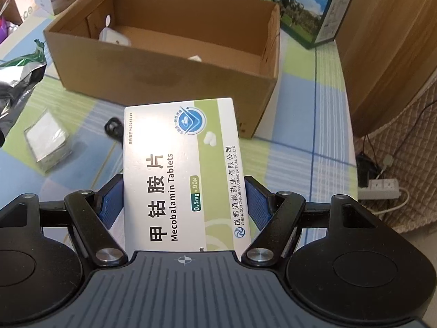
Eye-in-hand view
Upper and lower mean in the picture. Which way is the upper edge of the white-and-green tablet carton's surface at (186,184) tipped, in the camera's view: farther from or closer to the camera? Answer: Farther
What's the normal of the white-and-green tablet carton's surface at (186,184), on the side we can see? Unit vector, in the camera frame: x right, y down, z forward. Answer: (0.06, -0.25, -0.97)
